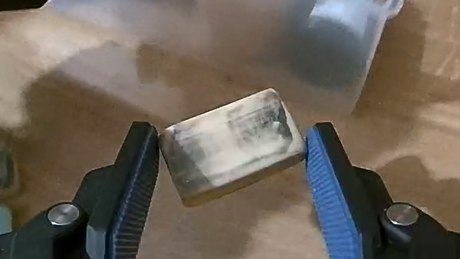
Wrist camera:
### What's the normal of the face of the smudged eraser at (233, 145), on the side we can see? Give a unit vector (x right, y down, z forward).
[0.01, -0.42, -0.91]

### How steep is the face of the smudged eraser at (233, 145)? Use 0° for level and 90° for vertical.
10 deg.

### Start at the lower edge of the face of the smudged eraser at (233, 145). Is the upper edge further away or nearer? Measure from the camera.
Further away.

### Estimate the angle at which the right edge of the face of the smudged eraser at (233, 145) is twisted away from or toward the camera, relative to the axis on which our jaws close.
0 deg.

